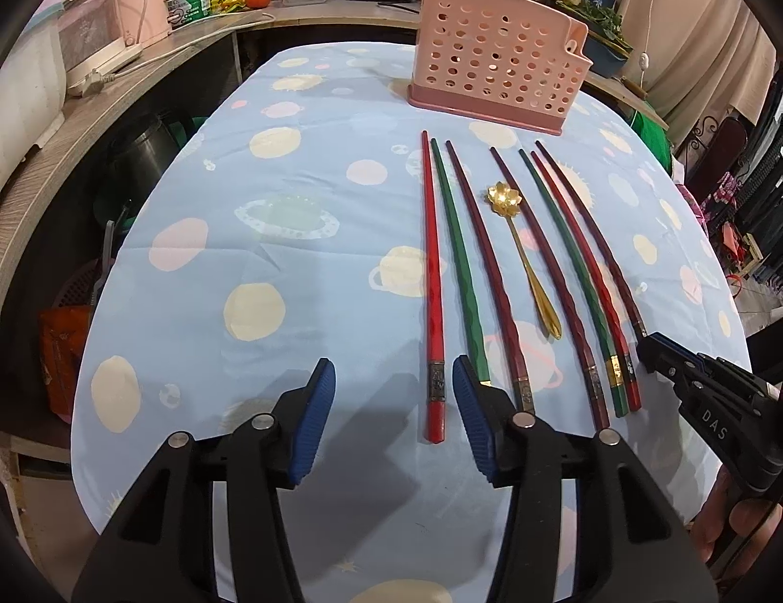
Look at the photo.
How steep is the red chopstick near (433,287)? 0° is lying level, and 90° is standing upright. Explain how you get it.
Ends: lower (435,443); upper (424,131)
Axis, upper to lower (right, down, forward): (-0.04, 0.90, -0.44)
Up: (0.09, -0.44, -0.89)
Result: 0 degrees
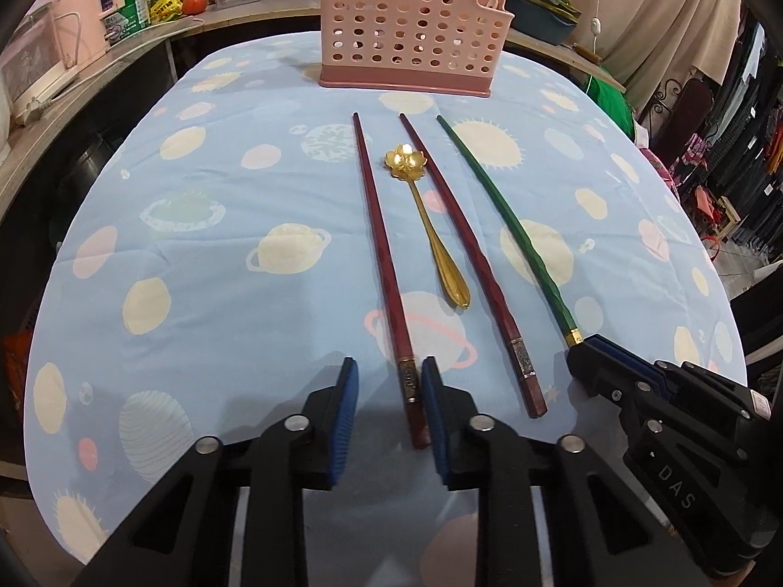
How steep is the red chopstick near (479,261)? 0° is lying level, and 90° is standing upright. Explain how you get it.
Ends: lower (539,416); upper (400,114)
Axis, upper to lower (right, down, forward): (0.25, 0.87, -0.42)
Up: (0.11, -0.46, -0.88)
Result: 0 degrees
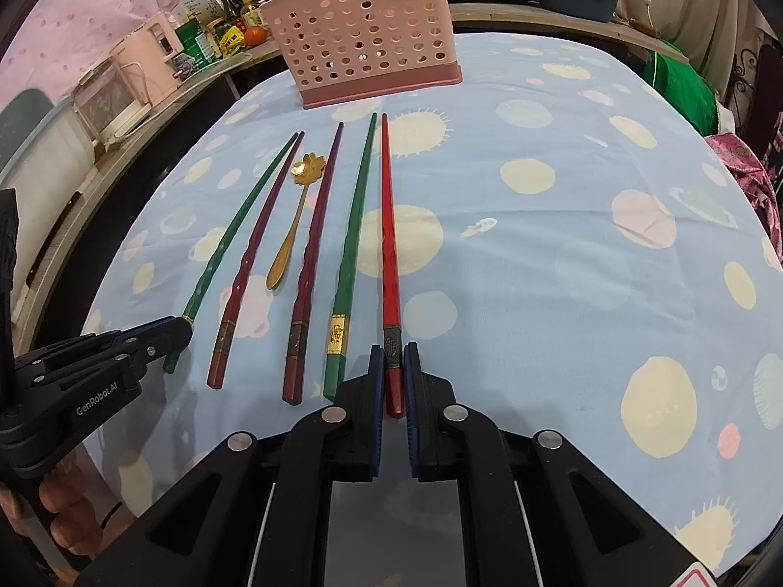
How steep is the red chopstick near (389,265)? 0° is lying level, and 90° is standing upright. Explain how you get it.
Ends: upper (384,113); lower (395,418)
Axis, lower to upper (right, down, forward): (-0.03, -0.85, 0.52)
Up: (-0.22, -0.49, -0.84)
Result: 1 degree
